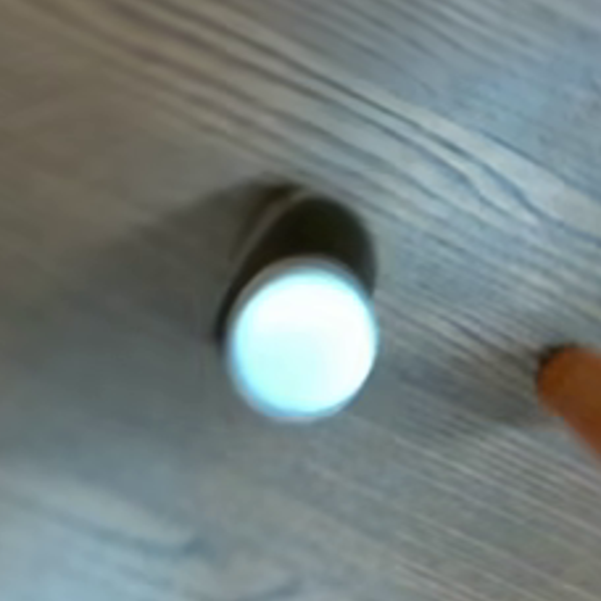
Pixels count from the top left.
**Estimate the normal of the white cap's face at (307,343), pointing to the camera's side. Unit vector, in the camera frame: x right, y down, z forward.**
(0.06, 0.23, -0.97)

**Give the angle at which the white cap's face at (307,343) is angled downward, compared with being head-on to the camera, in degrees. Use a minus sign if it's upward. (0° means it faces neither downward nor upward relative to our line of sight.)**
16

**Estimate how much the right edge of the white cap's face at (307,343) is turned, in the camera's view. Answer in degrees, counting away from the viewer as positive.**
4

